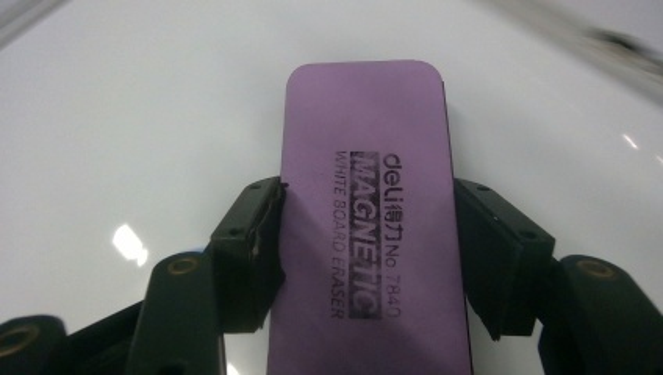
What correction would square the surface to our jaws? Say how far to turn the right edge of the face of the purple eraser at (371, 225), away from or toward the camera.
turn it 6° away from the camera
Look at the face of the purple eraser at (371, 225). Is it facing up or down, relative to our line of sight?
up
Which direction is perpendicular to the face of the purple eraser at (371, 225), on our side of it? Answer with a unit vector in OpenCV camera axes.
(-0.09, -0.26, -0.96)
